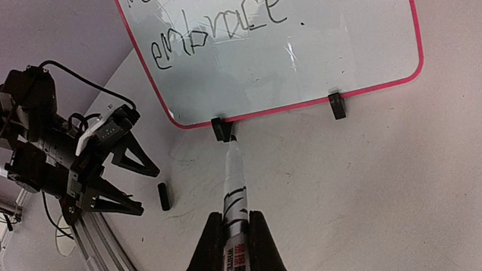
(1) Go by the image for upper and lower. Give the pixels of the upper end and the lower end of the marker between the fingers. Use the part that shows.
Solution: <234, 135> and <236, 270>
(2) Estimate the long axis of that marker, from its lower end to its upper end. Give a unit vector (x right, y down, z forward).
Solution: [-0.02, -0.49, 0.87]
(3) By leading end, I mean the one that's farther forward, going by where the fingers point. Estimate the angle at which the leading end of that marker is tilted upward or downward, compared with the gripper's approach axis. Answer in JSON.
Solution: {"direction": "down", "degrees": 7}
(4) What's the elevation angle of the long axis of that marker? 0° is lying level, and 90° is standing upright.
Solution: 30°
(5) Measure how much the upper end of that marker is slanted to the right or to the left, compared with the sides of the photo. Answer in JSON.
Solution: {"direction": "left", "degrees": 1}
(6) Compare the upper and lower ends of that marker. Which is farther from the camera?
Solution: Upper
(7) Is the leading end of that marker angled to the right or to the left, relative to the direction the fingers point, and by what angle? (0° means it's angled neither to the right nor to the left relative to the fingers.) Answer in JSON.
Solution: {"direction": "left", "degrees": 1}
